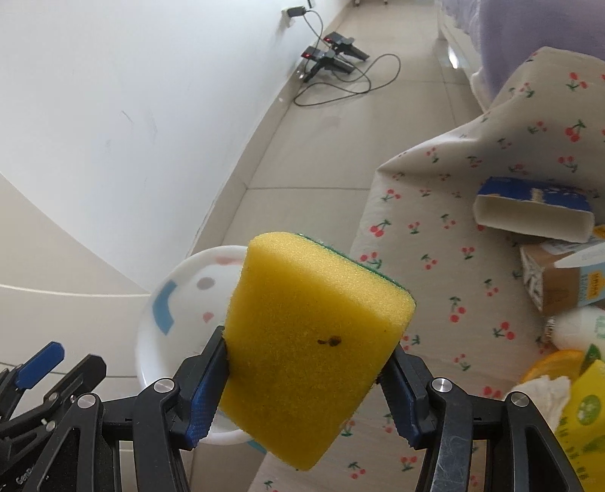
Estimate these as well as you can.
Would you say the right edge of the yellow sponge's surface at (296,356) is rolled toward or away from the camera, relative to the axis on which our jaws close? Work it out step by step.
Normal (right, down, forward): (-0.37, 0.04, -0.93)
Line between the fingertips: (1.00, 0.00, 0.00)
Result: Toward.
